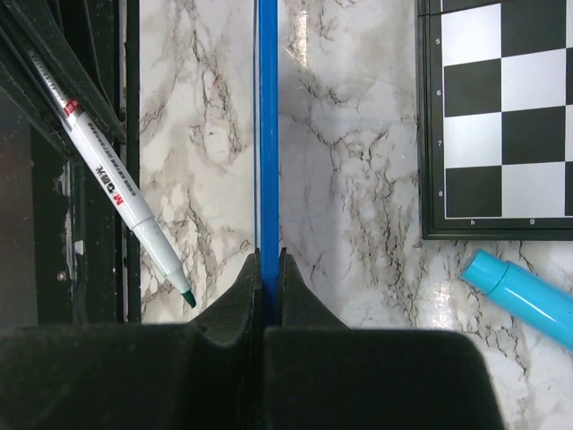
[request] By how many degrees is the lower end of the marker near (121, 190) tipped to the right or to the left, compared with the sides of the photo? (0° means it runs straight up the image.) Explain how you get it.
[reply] Ends: lower (195, 305); upper (29, 47)
Result: 33° right
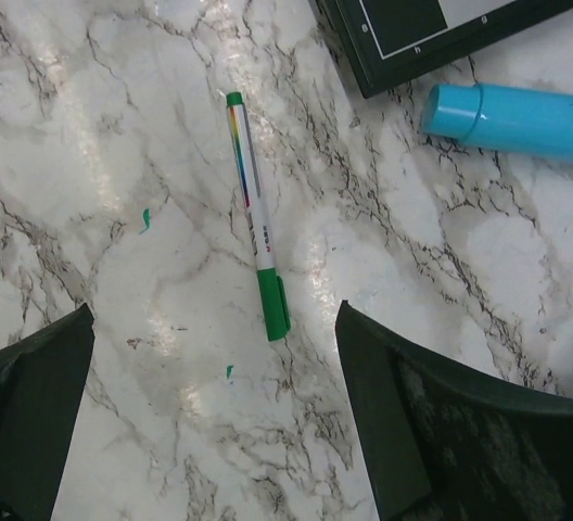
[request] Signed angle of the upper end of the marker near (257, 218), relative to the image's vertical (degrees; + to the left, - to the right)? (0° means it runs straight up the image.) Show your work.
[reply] Ends: upper (231, 93); lower (281, 339)
Result: 11
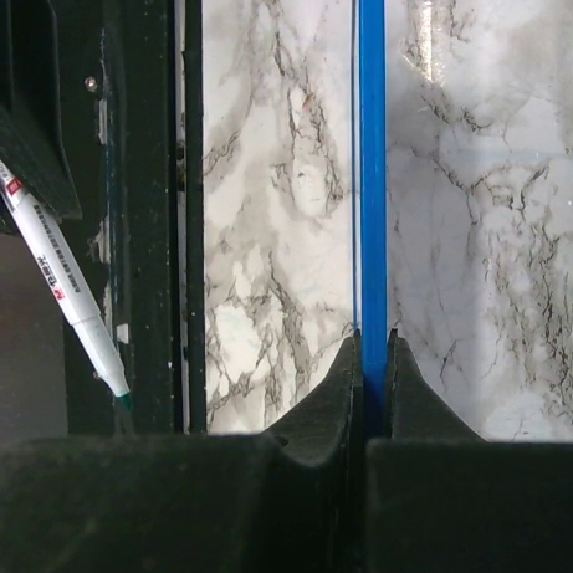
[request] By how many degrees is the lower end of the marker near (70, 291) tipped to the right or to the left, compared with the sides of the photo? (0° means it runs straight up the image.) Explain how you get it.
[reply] Ends: lower (131, 407); upper (2, 160)
Result: 28° right
